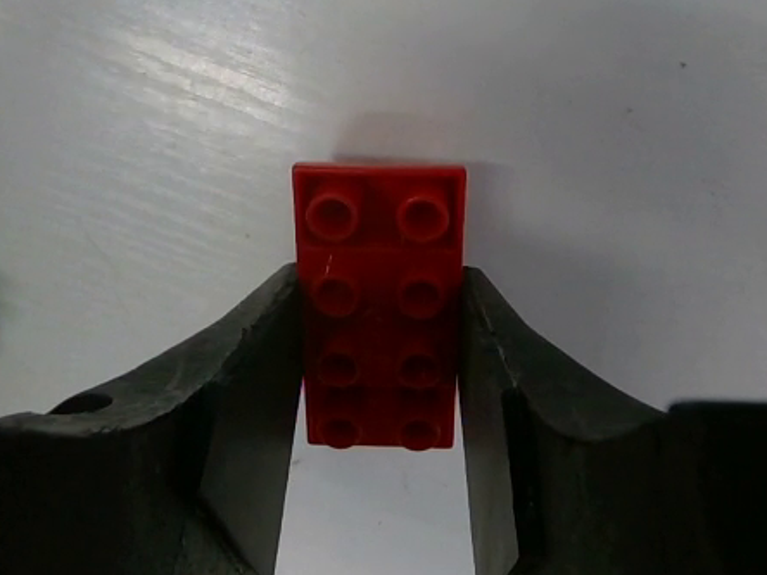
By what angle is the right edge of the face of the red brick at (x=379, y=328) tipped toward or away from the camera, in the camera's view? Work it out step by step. Normal (right, down, forward): (-0.05, 0.41, -0.91)
Result: 4° toward the camera.
